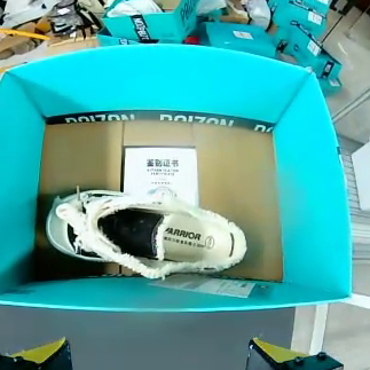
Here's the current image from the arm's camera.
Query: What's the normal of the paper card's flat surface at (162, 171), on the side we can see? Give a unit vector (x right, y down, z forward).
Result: [0.09, -0.28, -0.96]
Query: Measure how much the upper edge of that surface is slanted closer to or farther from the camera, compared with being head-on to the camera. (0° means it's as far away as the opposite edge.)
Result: farther from the camera by 19°
